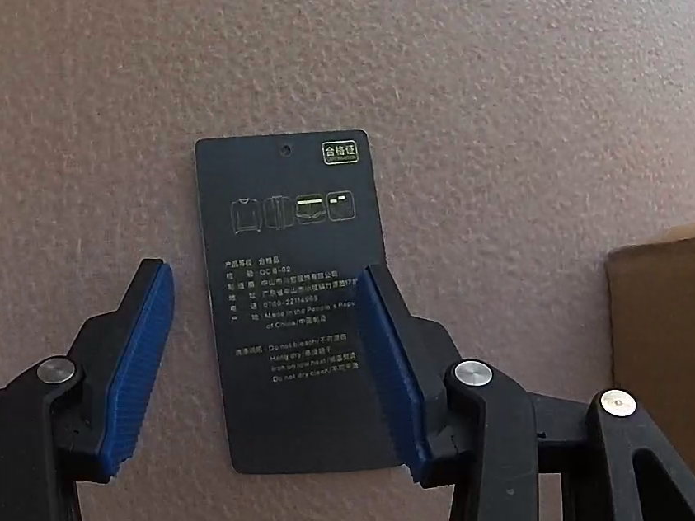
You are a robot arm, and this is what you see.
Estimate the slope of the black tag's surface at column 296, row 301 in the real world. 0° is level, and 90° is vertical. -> 1 deg.
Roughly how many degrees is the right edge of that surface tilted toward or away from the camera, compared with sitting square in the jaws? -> 6 deg away.
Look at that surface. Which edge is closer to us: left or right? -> Left.
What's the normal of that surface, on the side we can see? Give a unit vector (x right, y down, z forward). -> [0.28, -0.04, -0.96]
